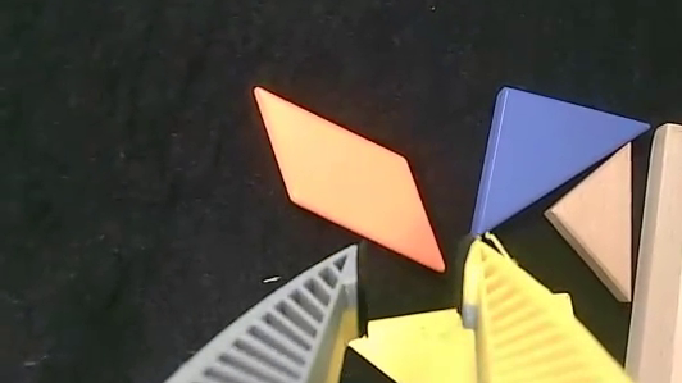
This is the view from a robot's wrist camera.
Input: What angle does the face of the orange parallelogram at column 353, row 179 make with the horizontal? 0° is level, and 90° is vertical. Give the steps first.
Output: Normal (right, down, forward): (0.00, -0.14, -0.99)
Up: (0.00, -0.18, -0.98)
Result: 2 degrees
